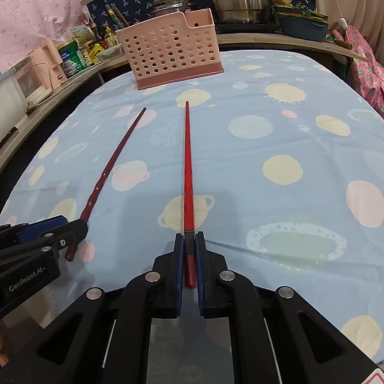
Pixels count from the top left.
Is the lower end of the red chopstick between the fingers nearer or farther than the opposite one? Nearer
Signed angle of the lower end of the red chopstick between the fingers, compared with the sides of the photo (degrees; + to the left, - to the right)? -1
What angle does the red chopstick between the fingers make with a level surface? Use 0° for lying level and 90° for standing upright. 2°
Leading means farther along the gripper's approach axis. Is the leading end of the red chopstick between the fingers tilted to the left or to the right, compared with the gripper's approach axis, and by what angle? Left by 2°
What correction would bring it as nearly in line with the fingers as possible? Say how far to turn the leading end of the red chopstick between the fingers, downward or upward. Turn it down by 36°
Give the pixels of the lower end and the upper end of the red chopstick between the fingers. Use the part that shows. (190,288) and (186,101)
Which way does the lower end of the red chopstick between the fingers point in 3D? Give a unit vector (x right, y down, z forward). x=0.03, y=0.77, z=-0.64
